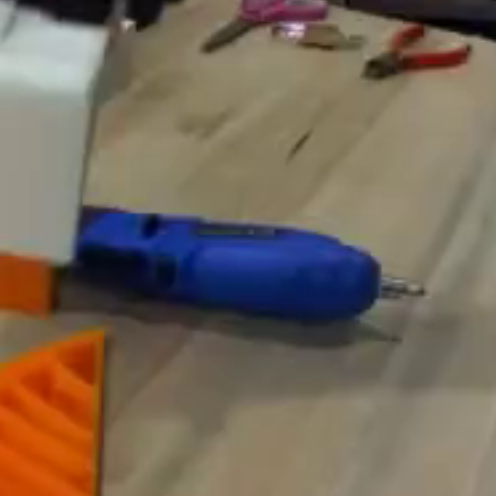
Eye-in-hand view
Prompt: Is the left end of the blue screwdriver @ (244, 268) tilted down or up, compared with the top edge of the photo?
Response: Up

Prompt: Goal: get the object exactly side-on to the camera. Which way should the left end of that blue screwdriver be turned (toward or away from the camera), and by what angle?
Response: 0°

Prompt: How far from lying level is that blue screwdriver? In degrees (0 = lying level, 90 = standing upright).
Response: 2°

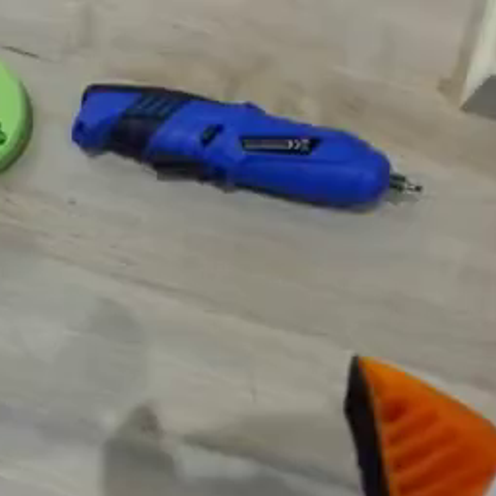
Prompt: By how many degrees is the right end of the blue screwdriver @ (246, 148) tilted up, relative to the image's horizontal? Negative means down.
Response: -13

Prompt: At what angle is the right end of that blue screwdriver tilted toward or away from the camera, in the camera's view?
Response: 3° toward

